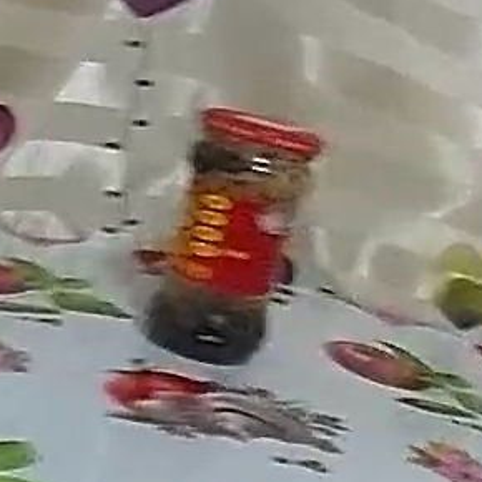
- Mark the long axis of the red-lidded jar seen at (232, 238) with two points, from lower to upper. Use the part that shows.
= (199, 360) and (265, 117)
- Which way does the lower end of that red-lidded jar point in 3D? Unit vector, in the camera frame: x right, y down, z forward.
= [-0.25, 0.94, 0.23]
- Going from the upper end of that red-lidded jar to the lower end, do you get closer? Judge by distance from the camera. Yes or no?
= No.
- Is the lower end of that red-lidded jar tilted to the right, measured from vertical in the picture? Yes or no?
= No.
